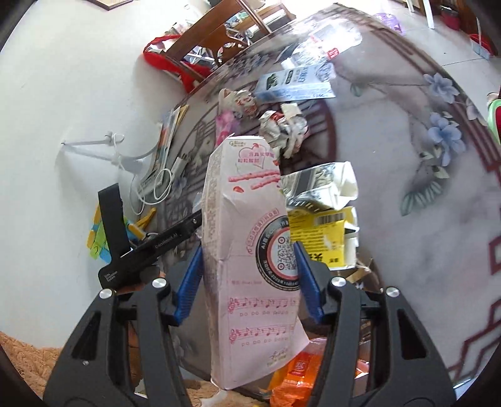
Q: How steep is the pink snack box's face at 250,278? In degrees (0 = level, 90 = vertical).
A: 49°.
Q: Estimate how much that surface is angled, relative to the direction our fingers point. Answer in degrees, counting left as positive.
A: -13
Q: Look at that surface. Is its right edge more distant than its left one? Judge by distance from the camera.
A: Yes.
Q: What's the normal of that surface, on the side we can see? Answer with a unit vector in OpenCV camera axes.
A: [0.20, -0.29, -0.94]
